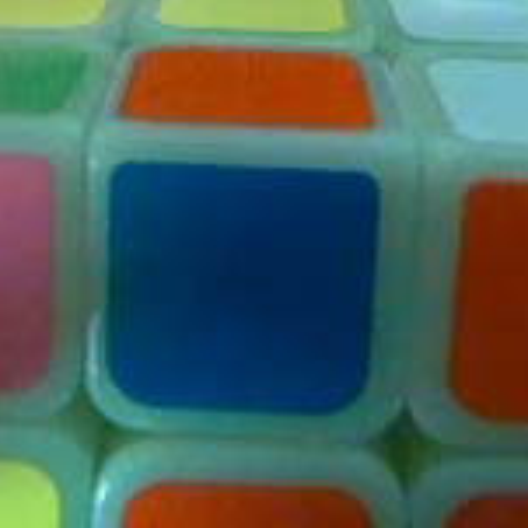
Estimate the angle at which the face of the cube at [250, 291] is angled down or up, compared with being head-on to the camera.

down by 27 deg

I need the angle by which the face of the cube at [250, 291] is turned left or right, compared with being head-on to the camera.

left by 1 deg

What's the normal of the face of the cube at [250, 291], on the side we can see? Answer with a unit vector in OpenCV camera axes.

x=-0.01, y=0.43, z=-0.90

